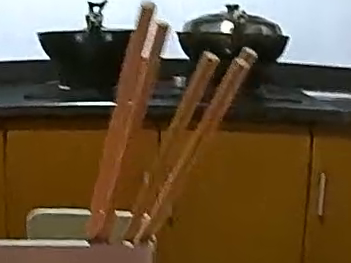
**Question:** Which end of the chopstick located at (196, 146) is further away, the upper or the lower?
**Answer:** the lower end

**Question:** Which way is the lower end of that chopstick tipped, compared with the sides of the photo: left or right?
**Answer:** left

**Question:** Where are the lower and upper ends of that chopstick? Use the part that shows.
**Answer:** (142, 242) and (250, 49)

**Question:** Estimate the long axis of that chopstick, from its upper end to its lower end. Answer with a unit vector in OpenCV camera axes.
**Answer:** [-0.43, 0.81, 0.39]

